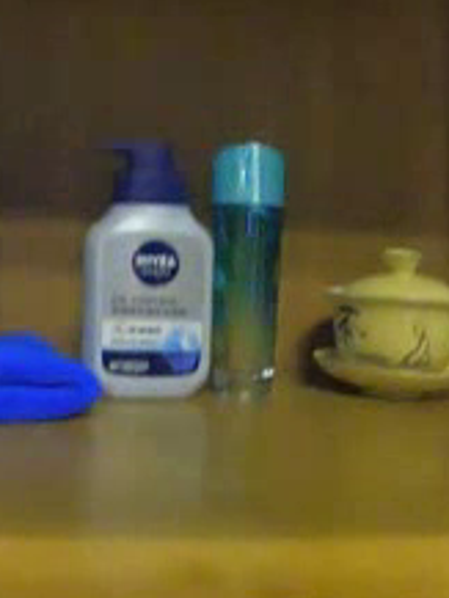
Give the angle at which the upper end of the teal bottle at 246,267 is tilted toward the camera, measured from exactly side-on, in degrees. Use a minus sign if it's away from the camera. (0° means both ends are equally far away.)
4

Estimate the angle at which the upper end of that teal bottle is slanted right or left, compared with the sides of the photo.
Right by 2°

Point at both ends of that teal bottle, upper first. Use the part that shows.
249,141 and 239,393

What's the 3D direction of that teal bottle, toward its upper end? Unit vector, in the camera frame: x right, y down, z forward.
(0.05, -0.99, -0.11)

